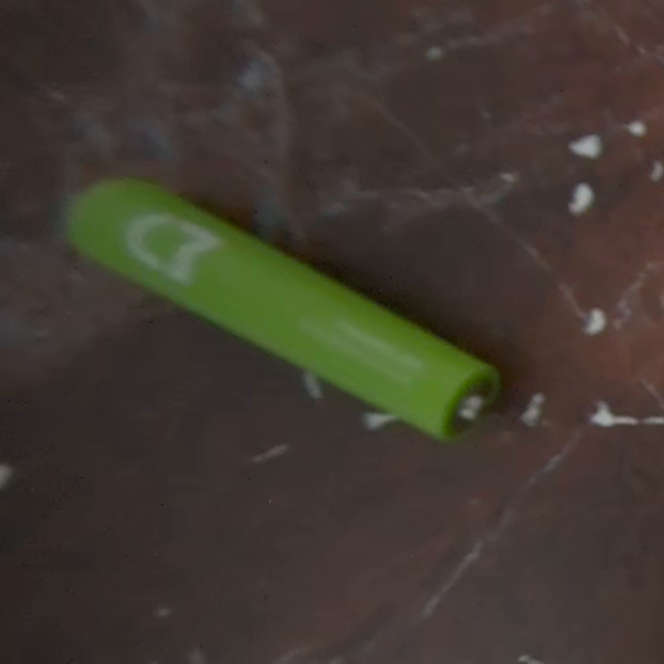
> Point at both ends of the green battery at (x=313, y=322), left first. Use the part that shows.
(x=83, y=191) and (x=479, y=418)
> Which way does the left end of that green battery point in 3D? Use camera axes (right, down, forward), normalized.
x=-0.71, y=-0.49, z=0.51
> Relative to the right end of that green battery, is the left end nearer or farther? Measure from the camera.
farther
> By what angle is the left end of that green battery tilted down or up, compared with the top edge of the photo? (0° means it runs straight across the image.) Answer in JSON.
{"direction": "up", "degrees": 30}
